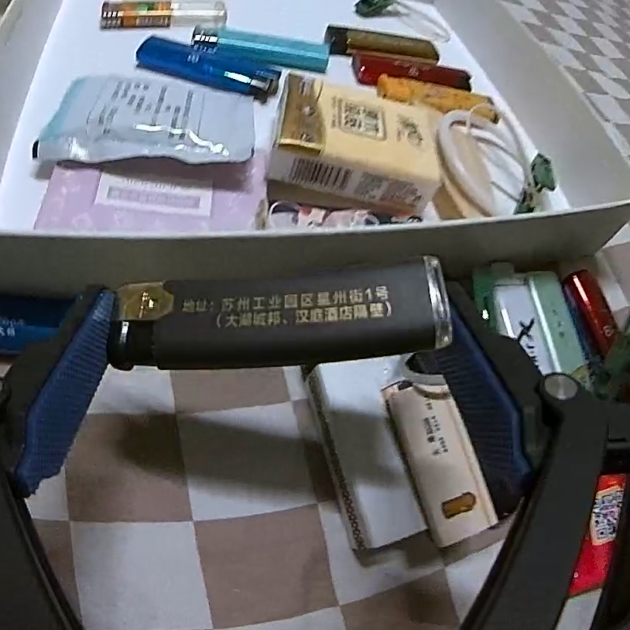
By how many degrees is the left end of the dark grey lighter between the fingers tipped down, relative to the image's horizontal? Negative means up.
7
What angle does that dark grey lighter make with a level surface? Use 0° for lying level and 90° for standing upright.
17 deg
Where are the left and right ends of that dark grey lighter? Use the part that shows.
(x=107, y=339) and (x=448, y=294)
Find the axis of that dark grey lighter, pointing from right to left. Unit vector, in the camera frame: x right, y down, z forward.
[-0.99, 0.14, -0.01]
